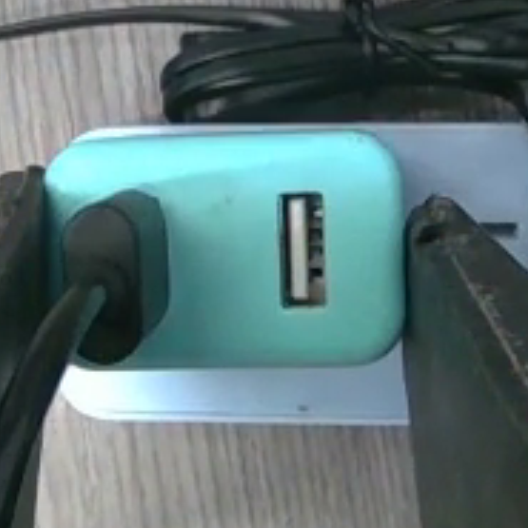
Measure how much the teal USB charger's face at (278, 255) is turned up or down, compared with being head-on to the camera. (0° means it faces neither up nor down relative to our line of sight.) Down by 4°.
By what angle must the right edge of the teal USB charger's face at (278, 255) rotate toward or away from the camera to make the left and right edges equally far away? Turn it away from the camera by 2°.
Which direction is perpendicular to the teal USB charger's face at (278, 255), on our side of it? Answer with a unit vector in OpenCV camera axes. (-0.04, 0.07, -1.00)
